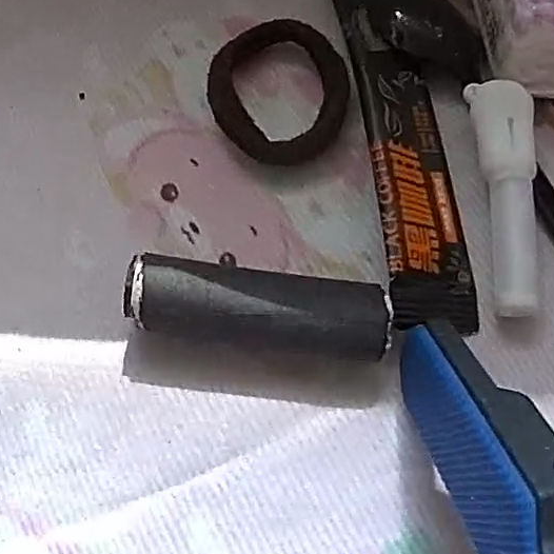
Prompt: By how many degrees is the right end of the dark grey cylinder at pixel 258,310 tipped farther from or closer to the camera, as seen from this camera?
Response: 1° farther

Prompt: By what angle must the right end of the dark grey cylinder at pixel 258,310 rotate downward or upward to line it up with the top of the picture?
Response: Turn it 7° up

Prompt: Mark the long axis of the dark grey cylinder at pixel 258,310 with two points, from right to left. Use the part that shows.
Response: 392,325 and 124,291

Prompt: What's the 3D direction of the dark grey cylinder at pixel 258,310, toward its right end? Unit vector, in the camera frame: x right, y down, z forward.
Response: x=0.99, y=0.13, z=0.05

